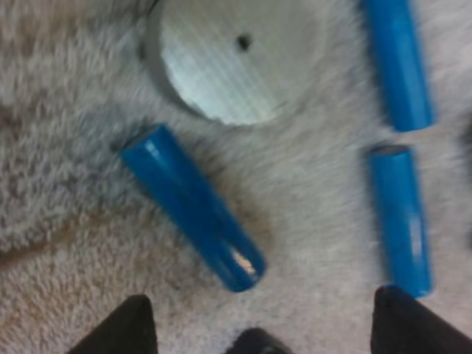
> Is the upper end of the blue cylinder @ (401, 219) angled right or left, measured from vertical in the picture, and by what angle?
Left by 12 degrees.
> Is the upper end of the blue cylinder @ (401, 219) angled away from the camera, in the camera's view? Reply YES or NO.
NO
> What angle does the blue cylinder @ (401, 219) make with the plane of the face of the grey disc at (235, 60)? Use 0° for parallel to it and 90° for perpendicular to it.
1 degree.
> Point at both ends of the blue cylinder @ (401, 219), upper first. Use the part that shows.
(386, 145) and (417, 296)
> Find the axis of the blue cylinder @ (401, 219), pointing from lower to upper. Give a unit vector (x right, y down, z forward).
[-0.27, -0.94, -0.21]
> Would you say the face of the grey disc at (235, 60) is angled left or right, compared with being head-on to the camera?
Right.
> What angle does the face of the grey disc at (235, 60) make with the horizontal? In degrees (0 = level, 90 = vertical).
1 degree.
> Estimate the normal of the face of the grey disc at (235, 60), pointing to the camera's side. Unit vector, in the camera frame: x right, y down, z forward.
[0.35, 0.12, -0.93]
